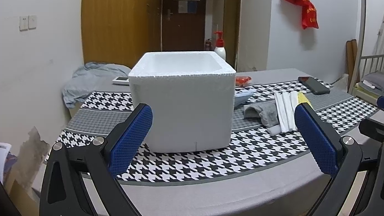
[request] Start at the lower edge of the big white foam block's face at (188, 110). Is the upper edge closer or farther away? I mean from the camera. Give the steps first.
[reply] Normal (right, down, forward): x=0.10, y=0.50, z=-0.86
Result: Closer.
